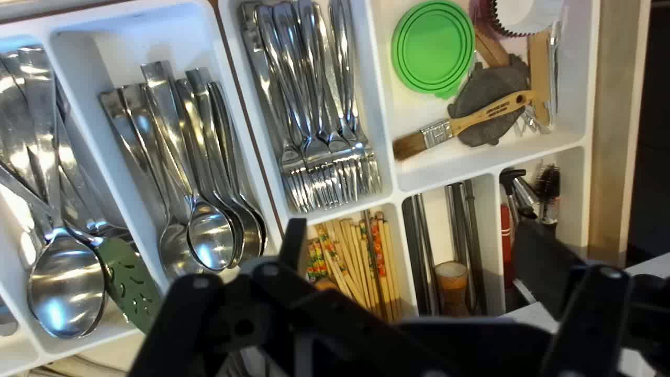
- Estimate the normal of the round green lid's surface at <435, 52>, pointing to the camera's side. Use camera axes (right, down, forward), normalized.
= [0.23, 0.32, -0.92]
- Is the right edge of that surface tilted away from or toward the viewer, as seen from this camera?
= Away
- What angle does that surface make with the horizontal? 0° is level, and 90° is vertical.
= 3°
